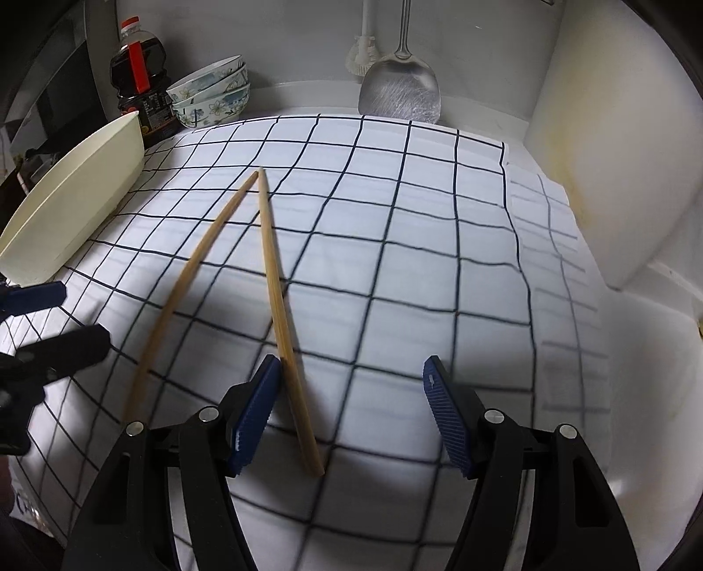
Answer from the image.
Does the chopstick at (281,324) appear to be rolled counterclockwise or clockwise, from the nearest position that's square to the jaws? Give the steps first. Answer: Ends: upper (261,167); lower (318,476)
Axis, lower to upper (right, down, forward): [-0.29, -0.78, 0.55]
Fingers: [0.00, -0.21, 0.98]
Result: CCW
